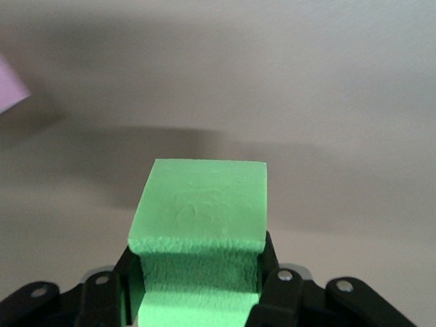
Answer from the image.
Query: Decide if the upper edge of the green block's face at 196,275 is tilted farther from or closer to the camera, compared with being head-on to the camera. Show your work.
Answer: Normal (right, down, forward): x=-0.05, y=0.39, z=-0.92
Result: closer
